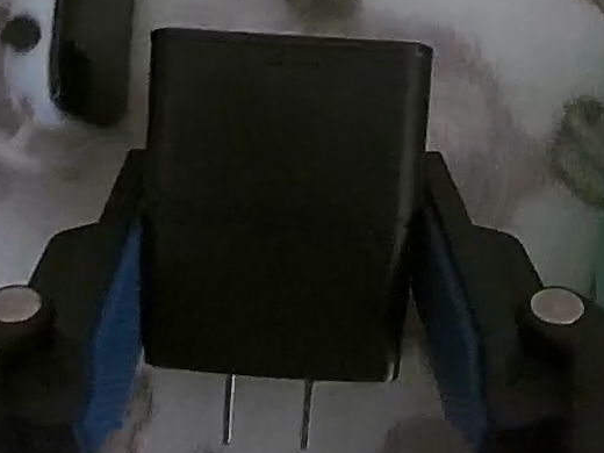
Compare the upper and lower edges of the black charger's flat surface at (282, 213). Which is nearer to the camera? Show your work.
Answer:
Normal (right, down, forward): x=0.00, y=0.16, z=-0.99
Result: the upper edge
